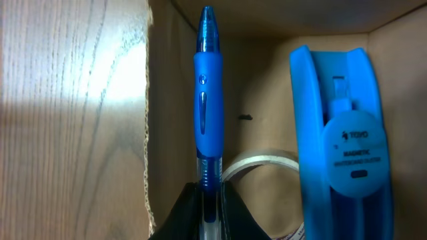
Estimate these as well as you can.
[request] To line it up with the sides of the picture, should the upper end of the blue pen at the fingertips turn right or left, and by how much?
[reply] 0°
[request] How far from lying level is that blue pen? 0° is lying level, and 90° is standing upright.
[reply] 1°
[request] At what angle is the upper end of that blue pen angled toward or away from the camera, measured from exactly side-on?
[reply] toward by 7°
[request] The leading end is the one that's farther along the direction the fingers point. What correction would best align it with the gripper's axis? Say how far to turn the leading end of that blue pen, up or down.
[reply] turn it down by 72°
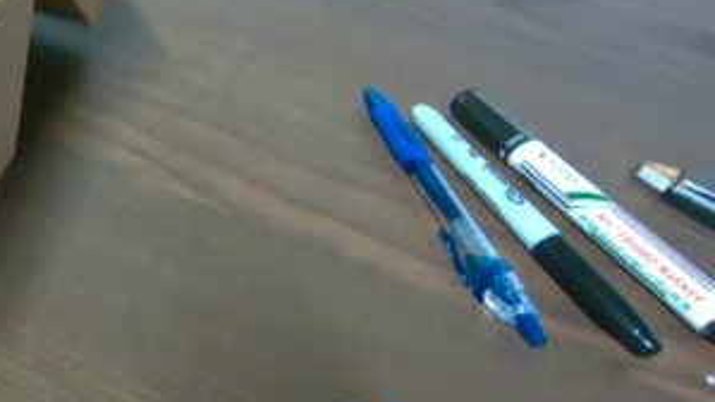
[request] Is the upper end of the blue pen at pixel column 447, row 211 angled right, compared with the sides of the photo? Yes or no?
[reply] no
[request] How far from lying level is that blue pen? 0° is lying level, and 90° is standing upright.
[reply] 0°
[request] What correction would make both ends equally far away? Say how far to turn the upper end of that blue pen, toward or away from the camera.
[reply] turn it toward the camera by 35°
